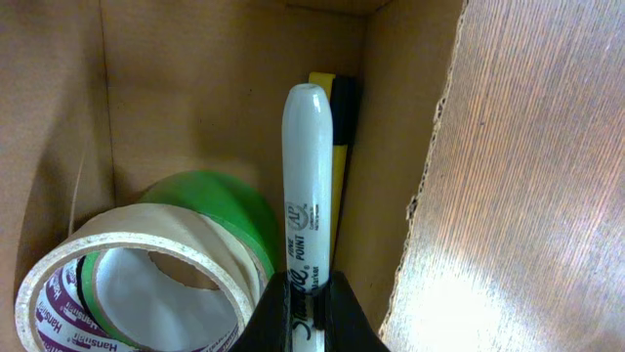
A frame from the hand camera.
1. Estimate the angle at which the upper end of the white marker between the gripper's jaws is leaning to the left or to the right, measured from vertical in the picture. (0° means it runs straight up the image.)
0 degrees
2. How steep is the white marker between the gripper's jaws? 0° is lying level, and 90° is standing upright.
5 degrees
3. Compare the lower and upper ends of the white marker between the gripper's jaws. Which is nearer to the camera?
the upper end
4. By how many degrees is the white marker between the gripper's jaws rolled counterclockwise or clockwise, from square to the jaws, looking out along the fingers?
0 degrees
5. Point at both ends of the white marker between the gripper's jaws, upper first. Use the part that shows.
(309, 84) and (307, 351)
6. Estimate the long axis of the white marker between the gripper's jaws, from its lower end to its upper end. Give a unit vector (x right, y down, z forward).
(0.01, -0.97, -0.24)
